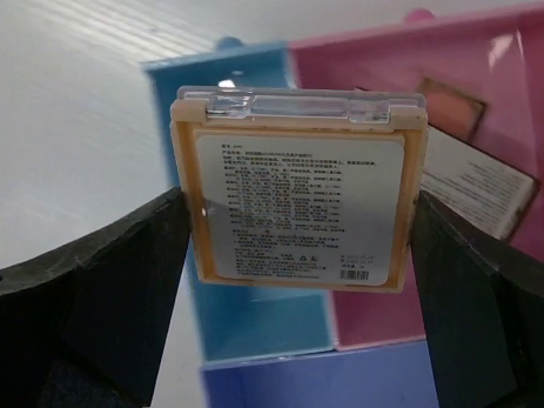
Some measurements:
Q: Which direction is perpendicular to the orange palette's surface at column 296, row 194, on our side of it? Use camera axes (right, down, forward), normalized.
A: x=-0.15, y=0.60, z=-0.79
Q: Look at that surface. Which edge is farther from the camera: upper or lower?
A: The lower edge.
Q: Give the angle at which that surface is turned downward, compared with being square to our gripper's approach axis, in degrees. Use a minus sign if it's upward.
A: -20
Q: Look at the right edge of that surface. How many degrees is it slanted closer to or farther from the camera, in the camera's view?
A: Closer to the camera by 7 deg.
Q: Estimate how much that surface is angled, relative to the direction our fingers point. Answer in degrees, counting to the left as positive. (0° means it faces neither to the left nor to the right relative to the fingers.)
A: 4
